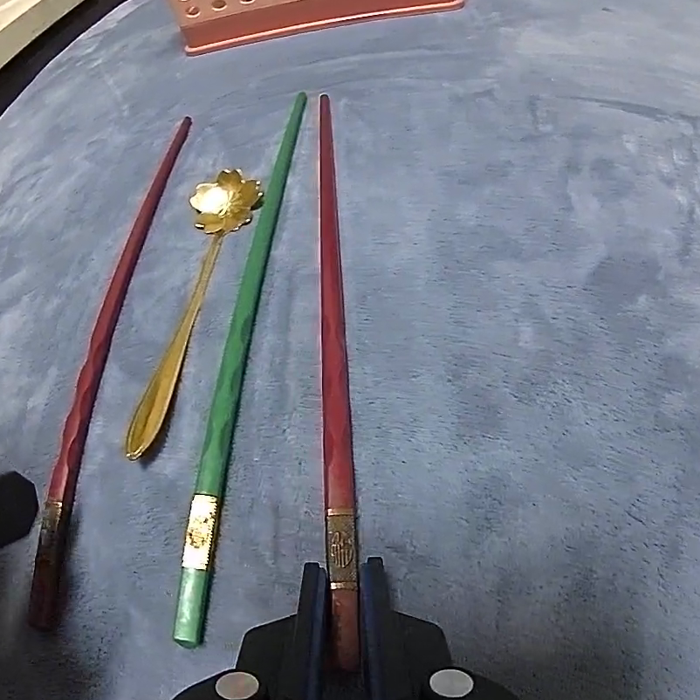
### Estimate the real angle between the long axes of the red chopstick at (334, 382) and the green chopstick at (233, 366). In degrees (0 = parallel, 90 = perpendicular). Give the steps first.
Ends: upper (324, 95); lower (346, 671)
Axis, lower to upper (right, down, forward): [-0.05, -0.81, 0.59]
Other ends: upper (303, 93); lower (186, 646)
Other axis, lower to upper: [0.08, -0.83, 0.56]
Result: 7°

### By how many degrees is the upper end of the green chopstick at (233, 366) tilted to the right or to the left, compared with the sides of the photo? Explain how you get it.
Ends: upper (303, 93); lower (186, 646)
Result: 12° right

